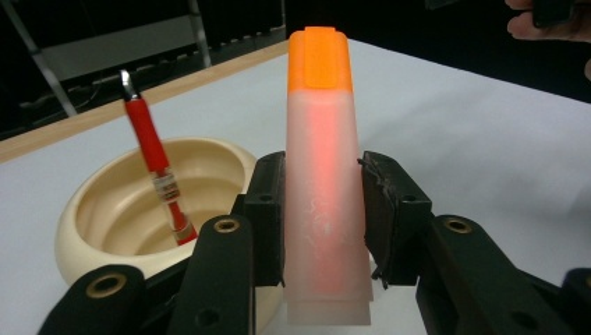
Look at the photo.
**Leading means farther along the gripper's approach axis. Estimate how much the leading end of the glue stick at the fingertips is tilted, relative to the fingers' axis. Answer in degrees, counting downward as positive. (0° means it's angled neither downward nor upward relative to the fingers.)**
-52

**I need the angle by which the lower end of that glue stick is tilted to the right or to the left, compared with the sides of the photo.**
To the right by 2°

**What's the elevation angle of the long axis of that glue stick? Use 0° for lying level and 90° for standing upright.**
28°

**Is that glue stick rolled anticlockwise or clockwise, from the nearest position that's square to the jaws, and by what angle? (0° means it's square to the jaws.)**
0°

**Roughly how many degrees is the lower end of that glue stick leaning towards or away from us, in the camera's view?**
Towards us by 24°

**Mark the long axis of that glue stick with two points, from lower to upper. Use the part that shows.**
(328, 324) and (318, 27)

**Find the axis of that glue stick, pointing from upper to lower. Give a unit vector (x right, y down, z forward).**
[0.00, 0.94, -0.35]

